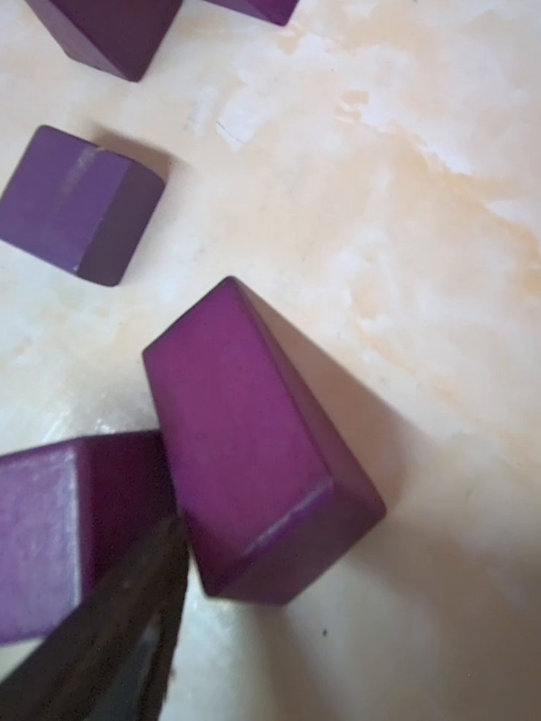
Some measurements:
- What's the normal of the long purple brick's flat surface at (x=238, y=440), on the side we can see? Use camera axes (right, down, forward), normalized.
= [-0.53, -0.31, -0.79]
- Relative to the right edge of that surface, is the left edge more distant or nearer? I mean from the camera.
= More distant.
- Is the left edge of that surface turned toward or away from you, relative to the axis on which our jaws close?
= Away from me.
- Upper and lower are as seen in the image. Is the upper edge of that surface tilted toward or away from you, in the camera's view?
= Away from me.
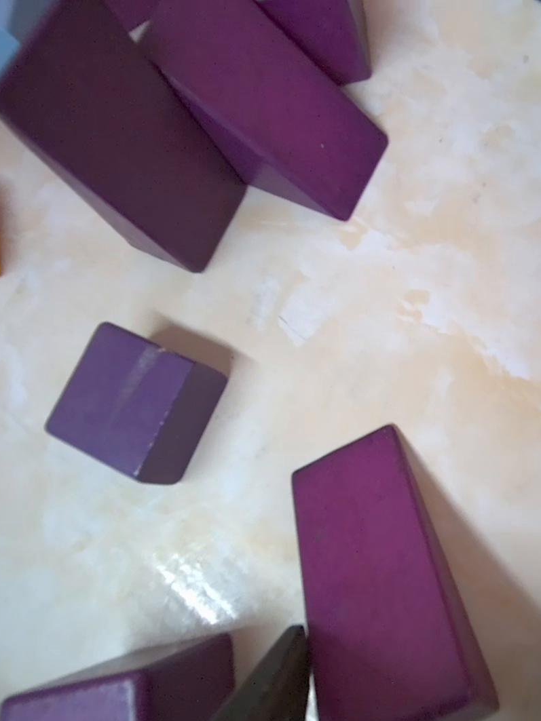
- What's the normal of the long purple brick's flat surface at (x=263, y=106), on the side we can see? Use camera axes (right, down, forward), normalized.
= [0.20, 0.10, -0.98]
